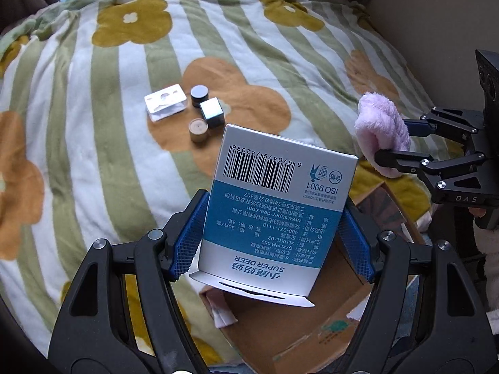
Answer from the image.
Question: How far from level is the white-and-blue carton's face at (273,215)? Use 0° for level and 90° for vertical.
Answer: 32 degrees

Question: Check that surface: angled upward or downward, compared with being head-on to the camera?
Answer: down

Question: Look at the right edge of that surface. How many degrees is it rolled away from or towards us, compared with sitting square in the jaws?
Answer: 4 degrees towards

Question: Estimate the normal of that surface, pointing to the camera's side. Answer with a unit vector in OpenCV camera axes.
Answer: x=-0.16, y=0.17, z=-0.97

